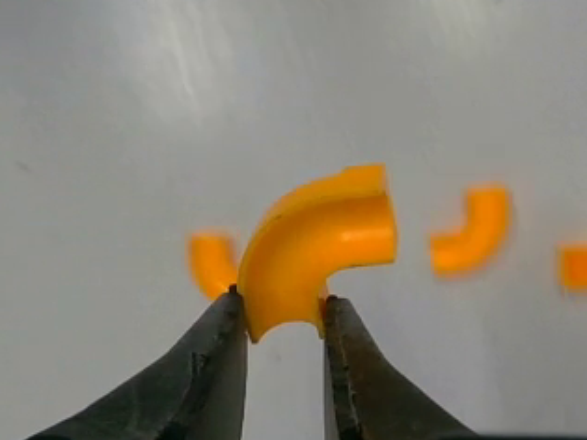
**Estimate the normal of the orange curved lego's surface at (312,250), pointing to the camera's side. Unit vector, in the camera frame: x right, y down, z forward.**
(-0.16, 0.13, -0.98)

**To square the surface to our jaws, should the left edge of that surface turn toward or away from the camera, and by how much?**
turn it toward the camera by 7°

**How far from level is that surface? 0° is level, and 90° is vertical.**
2°

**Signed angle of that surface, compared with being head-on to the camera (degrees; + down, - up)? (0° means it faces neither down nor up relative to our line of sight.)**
10

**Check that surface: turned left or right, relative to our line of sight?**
left

